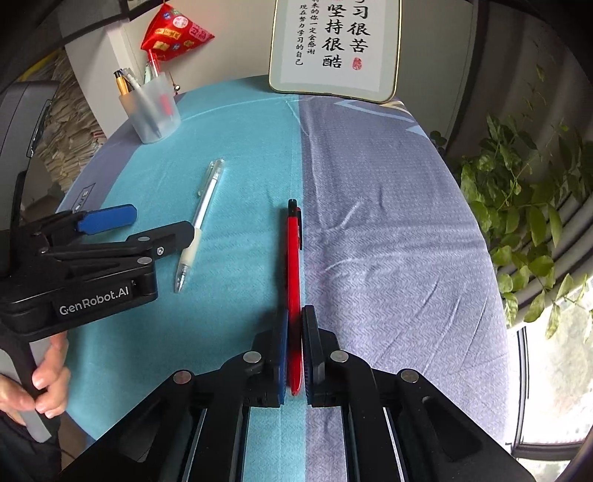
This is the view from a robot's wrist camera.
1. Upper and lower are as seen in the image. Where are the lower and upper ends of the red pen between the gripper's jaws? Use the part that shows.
(295, 395) and (293, 199)
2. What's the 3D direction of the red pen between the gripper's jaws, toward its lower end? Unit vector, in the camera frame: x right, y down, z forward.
(0.02, 0.81, -0.58)
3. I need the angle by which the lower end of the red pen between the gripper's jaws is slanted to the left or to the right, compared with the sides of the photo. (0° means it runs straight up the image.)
To the right by 1 degree.
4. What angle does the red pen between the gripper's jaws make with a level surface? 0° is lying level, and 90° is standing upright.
2 degrees.
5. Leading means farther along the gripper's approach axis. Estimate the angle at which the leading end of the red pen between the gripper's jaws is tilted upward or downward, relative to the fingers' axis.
Upward by 43 degrees.
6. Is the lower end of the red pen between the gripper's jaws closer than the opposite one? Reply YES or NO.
YES
